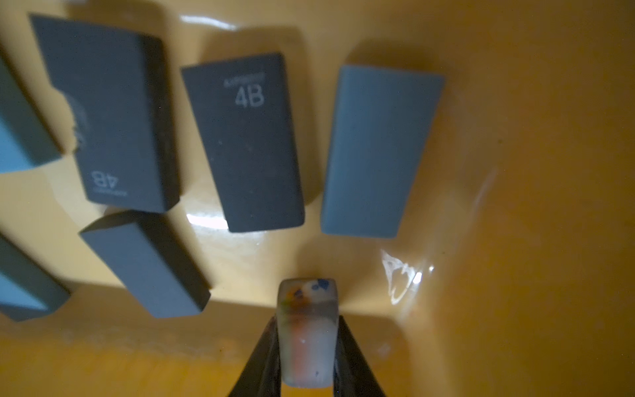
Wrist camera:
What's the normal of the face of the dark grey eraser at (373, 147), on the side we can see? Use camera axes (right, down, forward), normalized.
x=0.02, y=0.49, z=-0.87

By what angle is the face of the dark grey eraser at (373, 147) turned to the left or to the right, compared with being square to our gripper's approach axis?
0°

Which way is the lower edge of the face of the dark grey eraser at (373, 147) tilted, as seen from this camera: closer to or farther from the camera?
farther

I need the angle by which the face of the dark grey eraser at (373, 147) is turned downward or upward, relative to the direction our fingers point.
4° down

